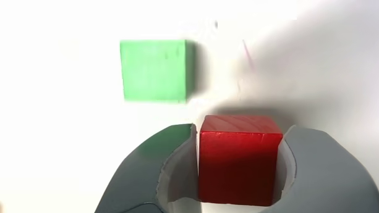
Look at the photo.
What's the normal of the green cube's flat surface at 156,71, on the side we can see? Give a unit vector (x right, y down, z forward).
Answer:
[-0.12, 0.17, -0.98]
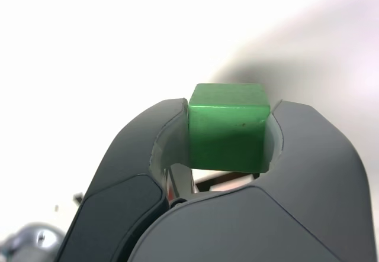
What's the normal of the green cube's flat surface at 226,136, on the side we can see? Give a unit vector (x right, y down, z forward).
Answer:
[-0.20, 0.46, -0.87]
